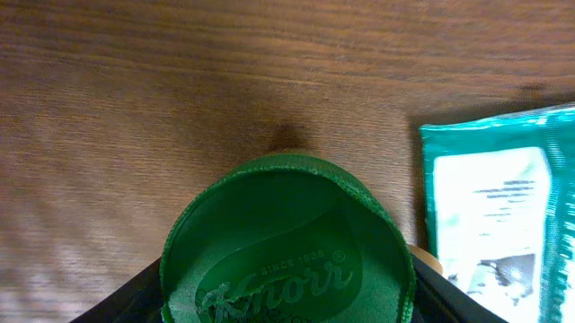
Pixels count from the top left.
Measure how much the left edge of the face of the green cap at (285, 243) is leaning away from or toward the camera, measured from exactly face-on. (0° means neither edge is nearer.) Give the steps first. Normal (right, down, forward): x=-0.03, y=0.03, z=-1.00
Result: Away by 2 degrees.
